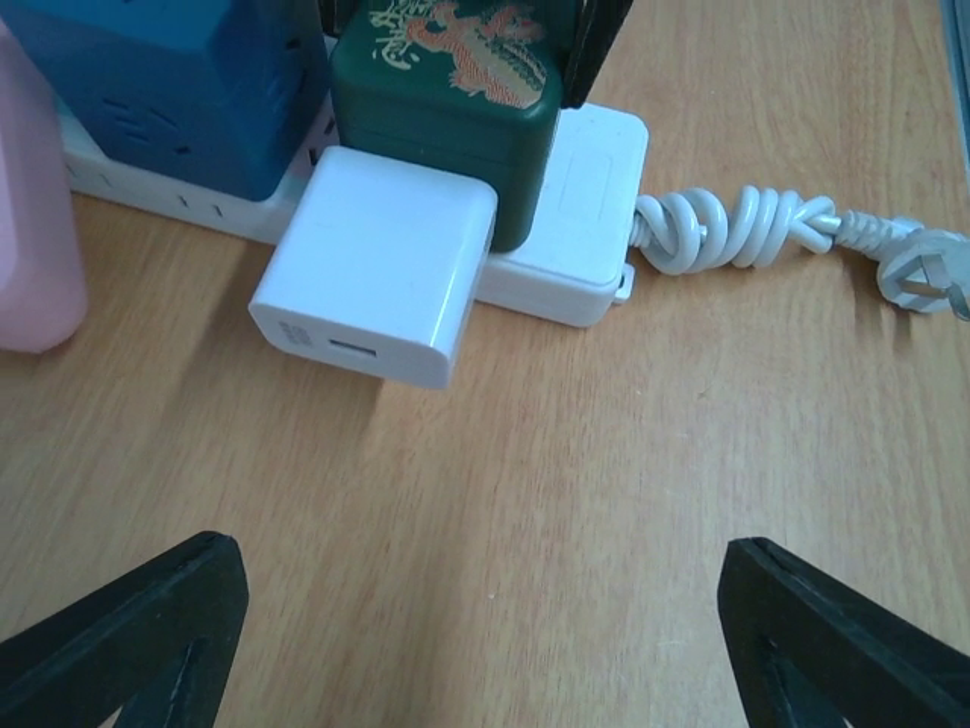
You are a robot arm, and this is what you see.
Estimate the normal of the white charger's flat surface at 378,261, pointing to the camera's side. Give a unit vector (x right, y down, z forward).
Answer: [0.06, -0.37, -0.93]
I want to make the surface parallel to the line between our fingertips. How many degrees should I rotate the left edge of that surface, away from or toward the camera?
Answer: Turn it away from the camera by 3 degrees
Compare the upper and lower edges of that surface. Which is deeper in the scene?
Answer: Upper
